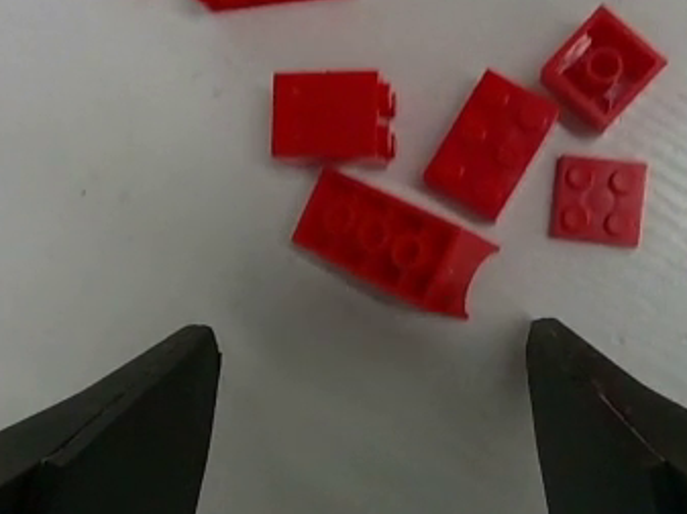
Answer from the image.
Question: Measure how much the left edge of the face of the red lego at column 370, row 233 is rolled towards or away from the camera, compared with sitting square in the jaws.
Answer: away by 20°

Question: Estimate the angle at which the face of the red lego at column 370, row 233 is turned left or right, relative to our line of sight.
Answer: left by 22°

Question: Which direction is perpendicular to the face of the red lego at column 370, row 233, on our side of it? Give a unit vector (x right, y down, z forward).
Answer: [-0.41, -0.14, -0.90]

